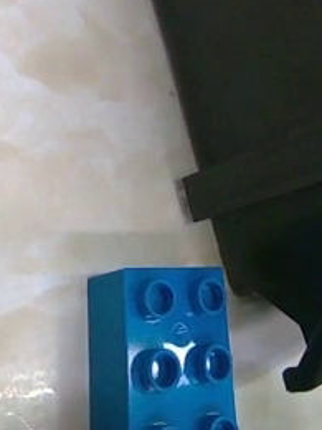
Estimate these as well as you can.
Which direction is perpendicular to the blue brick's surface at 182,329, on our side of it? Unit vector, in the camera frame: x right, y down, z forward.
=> (0.54, -0.16, -0.83)
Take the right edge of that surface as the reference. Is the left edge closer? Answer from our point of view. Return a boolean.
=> True
